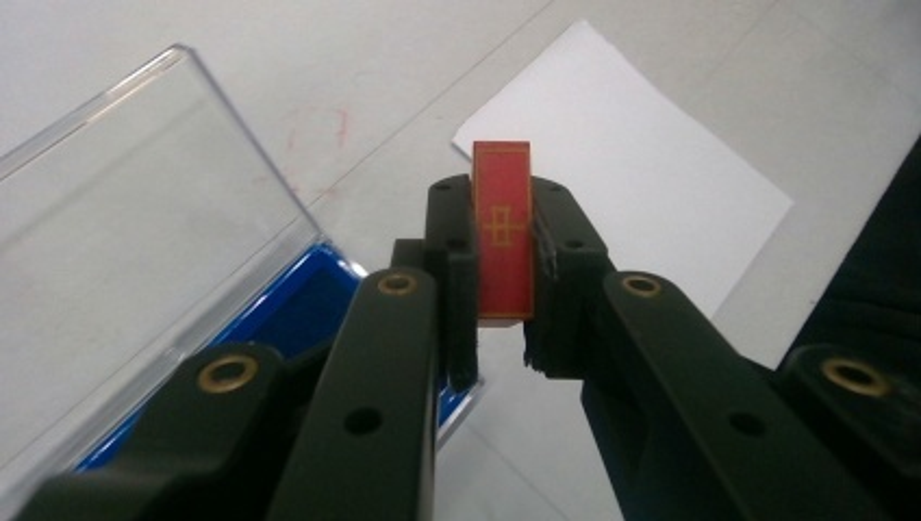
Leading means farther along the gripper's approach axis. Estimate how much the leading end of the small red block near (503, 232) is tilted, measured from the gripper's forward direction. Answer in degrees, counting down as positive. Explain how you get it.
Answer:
Ends: upper (497, 140); lower (510, 322)
Axis, lower to upper (right, down, forward): [-0.07, -0.99, 0.10]
Fingers: [0.00, -0.30, 0.95]
Result: -67
